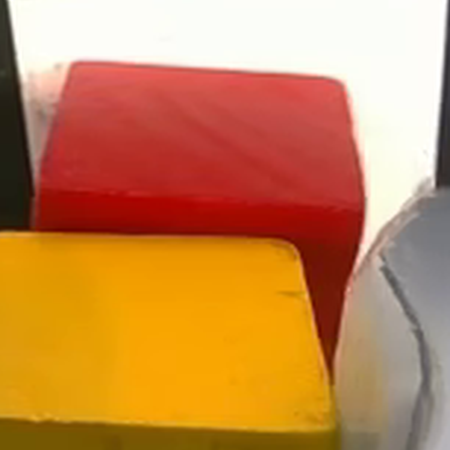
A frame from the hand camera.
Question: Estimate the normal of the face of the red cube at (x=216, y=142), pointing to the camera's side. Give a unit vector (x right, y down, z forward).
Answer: [0.10, -0.87, -0.48]

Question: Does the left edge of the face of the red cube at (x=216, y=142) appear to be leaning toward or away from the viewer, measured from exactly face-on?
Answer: Toward.

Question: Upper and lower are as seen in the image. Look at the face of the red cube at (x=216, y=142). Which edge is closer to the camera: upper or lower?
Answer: Lower.

